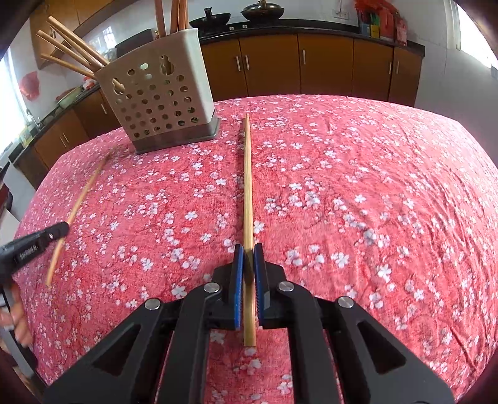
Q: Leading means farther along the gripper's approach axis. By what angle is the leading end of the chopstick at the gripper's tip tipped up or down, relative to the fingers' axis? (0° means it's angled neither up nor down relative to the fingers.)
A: 37° up.
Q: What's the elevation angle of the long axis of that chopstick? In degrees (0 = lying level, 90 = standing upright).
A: 0°.
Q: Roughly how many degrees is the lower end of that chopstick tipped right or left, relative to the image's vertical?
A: 1° right.
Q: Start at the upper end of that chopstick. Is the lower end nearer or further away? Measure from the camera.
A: Nearer.
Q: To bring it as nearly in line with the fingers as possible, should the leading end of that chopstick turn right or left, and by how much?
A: Turn it 1° right.
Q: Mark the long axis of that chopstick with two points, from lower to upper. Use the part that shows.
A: (249, 346) and (247, 113)
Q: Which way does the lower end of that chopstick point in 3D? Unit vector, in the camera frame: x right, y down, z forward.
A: x=0.01, y=0.78, z=-0.62
